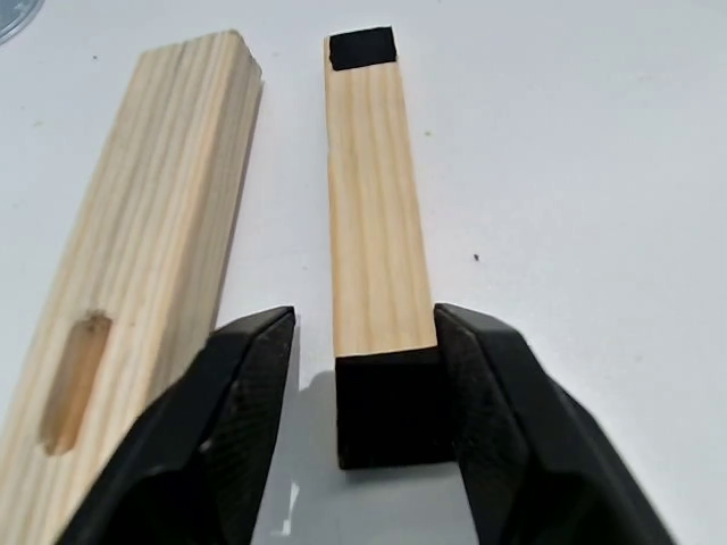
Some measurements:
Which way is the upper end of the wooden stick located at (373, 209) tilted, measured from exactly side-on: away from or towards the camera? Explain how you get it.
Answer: Ends: upper (359, 31); lower (384, 354)
Axis, lower to upper (right, down, forward): (-0.06, -0.93, 0.36)
Result: Away from the camera.
